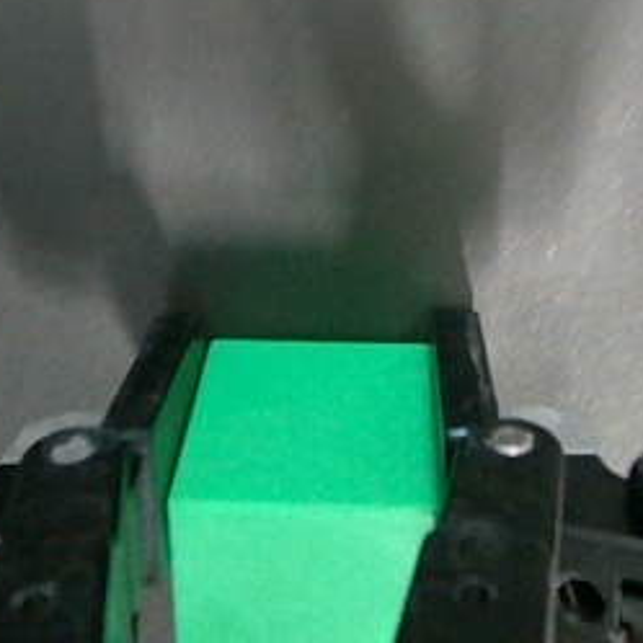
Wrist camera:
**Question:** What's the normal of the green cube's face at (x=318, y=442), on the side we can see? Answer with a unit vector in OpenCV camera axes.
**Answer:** x=0.01, y=-0.79, z=-0.61

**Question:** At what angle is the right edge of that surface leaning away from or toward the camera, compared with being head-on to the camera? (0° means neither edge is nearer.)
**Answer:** 0°

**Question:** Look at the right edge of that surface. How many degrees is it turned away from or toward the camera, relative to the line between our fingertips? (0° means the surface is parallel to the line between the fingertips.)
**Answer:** 3° away

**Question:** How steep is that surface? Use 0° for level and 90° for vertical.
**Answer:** 88°

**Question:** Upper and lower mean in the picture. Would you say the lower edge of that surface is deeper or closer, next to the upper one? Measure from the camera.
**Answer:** closer

